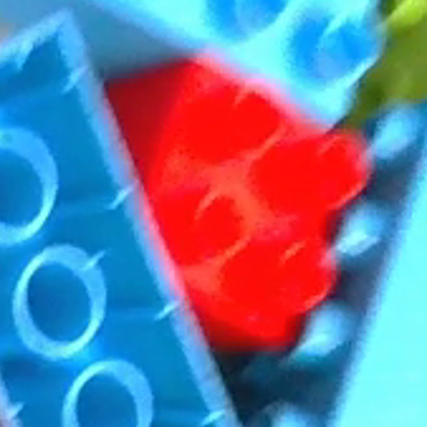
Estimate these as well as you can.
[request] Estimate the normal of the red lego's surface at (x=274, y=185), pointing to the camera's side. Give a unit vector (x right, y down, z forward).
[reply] [0.68, -0.16, -0.72]
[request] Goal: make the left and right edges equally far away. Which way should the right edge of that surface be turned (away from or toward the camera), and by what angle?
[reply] turn it 46° toward the camera
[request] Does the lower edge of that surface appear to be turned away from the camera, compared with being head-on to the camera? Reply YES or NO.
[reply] NO
